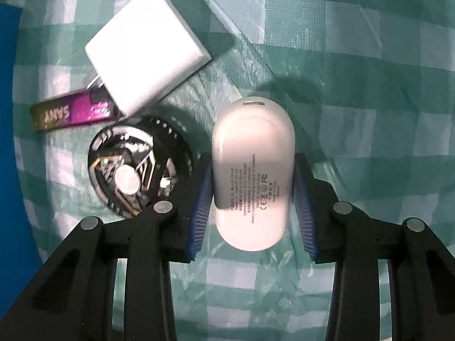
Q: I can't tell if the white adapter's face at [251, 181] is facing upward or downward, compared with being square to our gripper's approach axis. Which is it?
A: up
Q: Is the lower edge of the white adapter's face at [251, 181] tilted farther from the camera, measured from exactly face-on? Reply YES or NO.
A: YES
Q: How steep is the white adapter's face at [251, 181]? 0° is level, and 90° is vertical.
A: 1 deg
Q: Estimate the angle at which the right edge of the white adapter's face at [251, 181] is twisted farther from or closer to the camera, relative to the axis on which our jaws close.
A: closer by 2 deg
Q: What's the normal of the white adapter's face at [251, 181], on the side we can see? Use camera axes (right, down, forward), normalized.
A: [-0.13, 0.36, -0.92]
